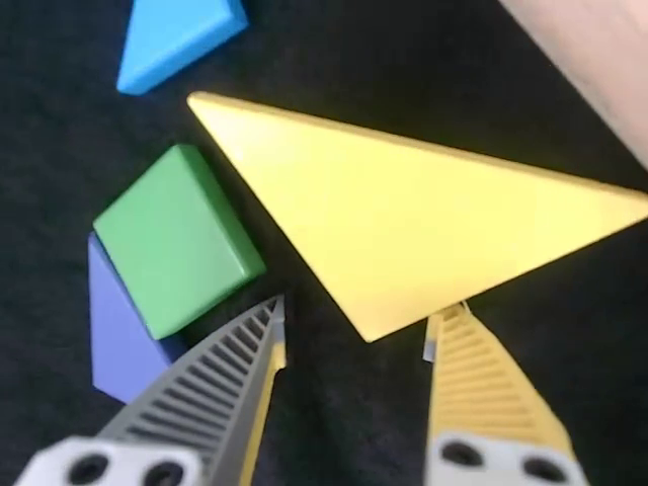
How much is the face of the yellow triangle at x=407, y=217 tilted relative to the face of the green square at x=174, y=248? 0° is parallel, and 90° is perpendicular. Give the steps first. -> Normal (right, down, forward): [-0.16, 0.37, -0.91]
Other normal: [-0.20, 0.31, -0.93]
Result: 4 deg.
